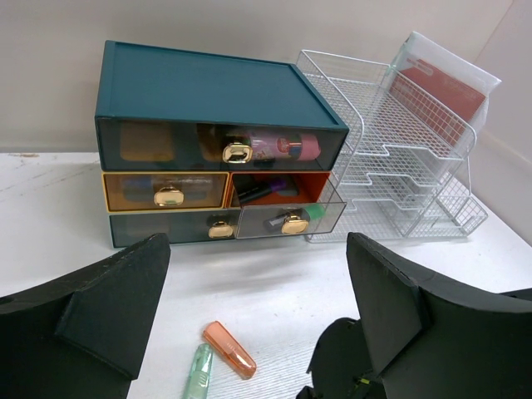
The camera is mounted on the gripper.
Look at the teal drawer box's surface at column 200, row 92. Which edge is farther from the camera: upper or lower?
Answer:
the upper edge
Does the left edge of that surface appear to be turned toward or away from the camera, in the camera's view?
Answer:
toward the camera
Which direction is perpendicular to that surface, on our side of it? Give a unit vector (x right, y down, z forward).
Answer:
(0.22, -0.73, -0.65)
